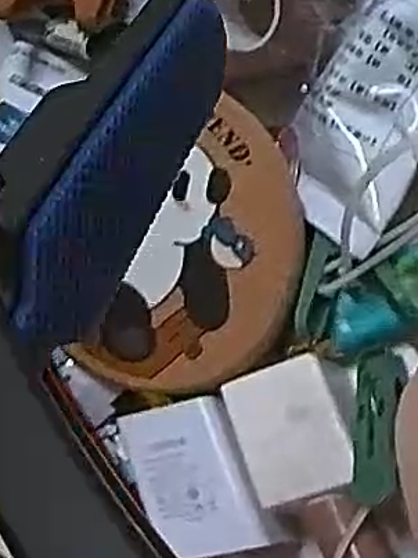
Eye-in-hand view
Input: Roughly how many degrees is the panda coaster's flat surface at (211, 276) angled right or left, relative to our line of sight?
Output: 26° left.
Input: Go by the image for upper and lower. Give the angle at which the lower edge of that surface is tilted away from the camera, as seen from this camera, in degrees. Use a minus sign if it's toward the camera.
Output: -4
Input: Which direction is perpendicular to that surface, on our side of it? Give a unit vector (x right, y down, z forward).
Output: (-0.44, -0.06, -0.90)
